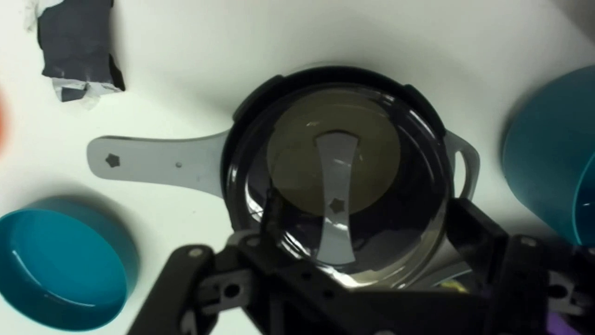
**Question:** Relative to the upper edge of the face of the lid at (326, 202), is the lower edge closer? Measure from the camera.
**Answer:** No

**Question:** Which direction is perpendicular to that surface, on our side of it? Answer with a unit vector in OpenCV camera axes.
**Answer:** [0.02, 0.18, -0.98]

